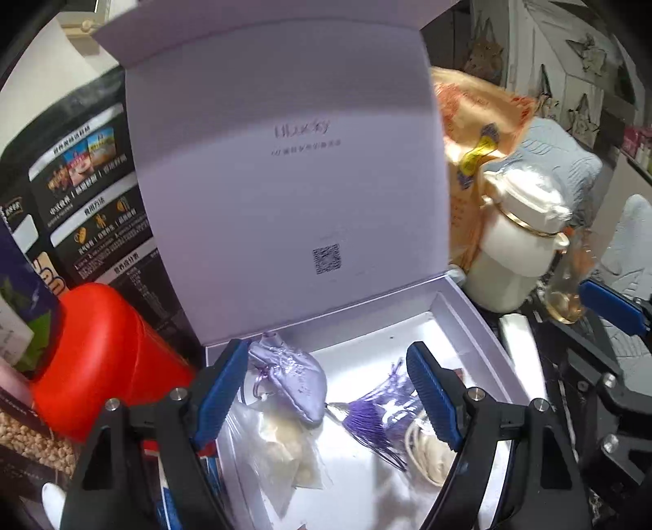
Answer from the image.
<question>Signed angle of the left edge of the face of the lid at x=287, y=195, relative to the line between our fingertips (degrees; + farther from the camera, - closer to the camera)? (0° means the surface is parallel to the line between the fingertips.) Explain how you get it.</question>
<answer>Normal (right, down, forward): [0.26, 0.35, -0.90]
Line between the fingertips: [1.00, 0.01, 0.02]
Result: -14</answer>
